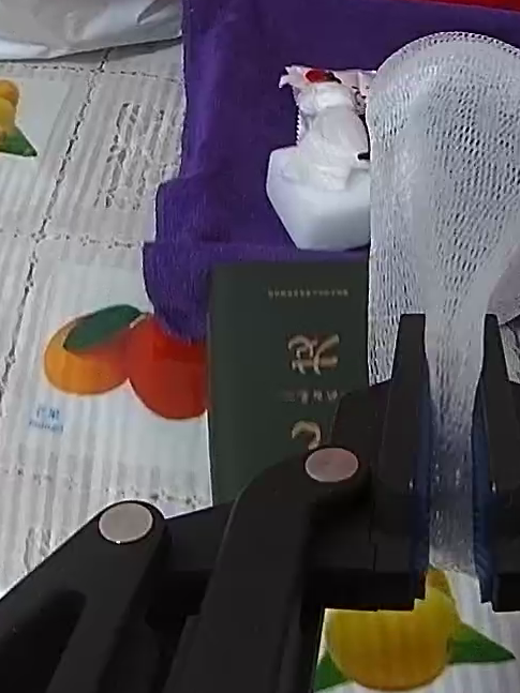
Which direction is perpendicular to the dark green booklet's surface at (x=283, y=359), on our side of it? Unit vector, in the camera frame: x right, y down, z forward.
(-0.04, -0.40, -0.92)
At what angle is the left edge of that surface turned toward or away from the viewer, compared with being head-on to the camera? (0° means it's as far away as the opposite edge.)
Away by 1°
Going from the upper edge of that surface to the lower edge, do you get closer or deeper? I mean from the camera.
Closer
